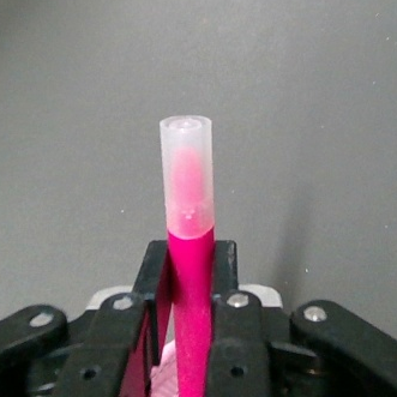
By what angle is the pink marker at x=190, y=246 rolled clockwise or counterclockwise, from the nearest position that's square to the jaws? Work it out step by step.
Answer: Ends: lower x=195, y=396; upper x=185, y=116
Axis, upper to lower (right, down, forward): [0.03, 0.89, 0.45]
Fingers: [0.05, -0.26, 0.96]
Result: 0°
